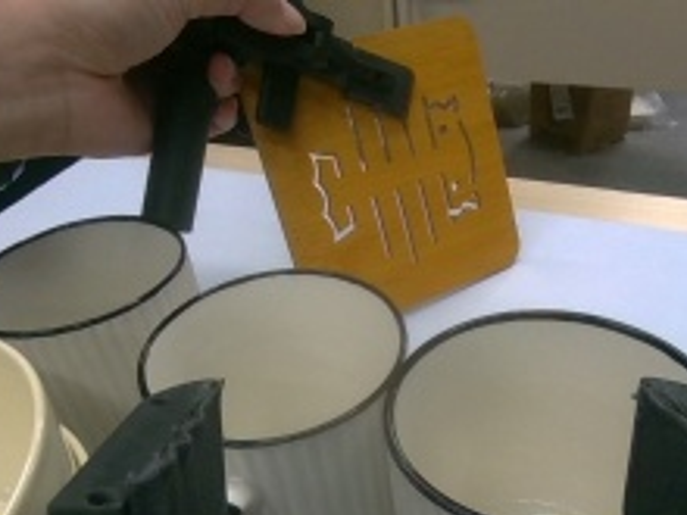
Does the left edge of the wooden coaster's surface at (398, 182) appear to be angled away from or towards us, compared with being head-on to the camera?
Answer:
Towards us.
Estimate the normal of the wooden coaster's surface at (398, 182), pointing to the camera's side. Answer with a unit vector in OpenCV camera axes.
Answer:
(0.43, 0.04, -0.90)
